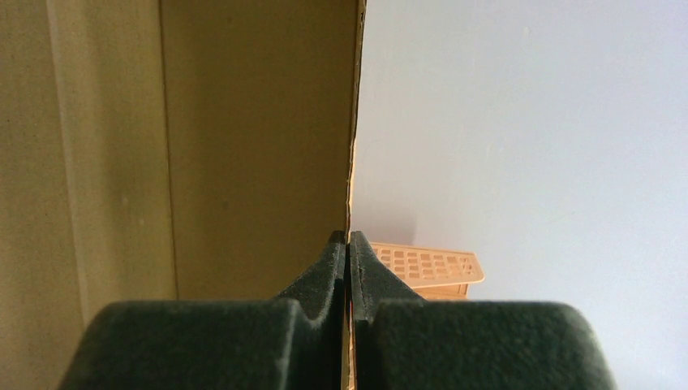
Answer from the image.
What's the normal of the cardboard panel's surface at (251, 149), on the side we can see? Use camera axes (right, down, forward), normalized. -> (-0.07, 0.23, -0.97)
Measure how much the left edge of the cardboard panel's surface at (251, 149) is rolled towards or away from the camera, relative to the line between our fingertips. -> 3° away from the camera
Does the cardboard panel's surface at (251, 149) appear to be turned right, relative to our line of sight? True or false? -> false
